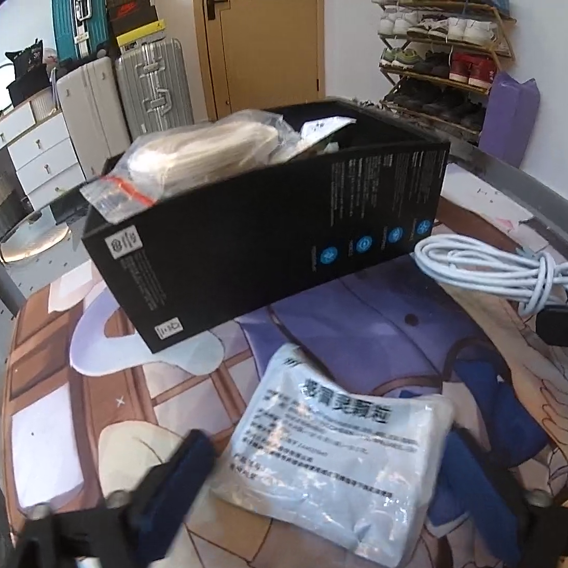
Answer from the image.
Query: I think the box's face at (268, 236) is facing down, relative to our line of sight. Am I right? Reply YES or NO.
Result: YES
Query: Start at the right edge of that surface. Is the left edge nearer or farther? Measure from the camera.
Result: Nearer
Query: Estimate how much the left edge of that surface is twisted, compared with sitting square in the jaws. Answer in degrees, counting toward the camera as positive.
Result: 29
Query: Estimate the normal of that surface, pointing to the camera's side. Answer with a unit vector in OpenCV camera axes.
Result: x=0.40, y=0.59, z=-0.70
